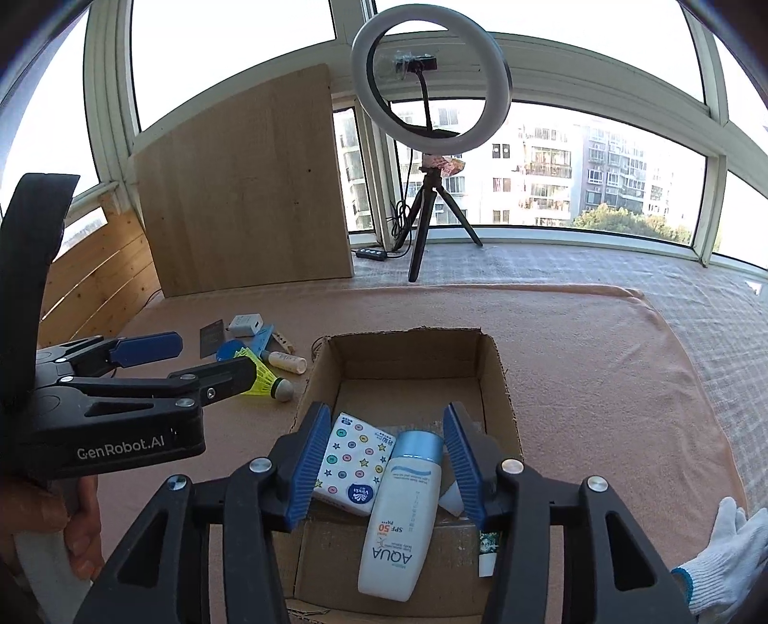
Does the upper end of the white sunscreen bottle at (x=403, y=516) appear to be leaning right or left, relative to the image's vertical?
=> Right
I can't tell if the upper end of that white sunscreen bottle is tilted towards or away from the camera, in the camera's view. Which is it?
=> Away
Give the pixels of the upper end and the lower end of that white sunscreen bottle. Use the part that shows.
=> (x=421, y=430) and (x=381, y=598)
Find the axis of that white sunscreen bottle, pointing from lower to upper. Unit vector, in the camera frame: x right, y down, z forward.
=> x=0.24, y=-0.56, z=0.79
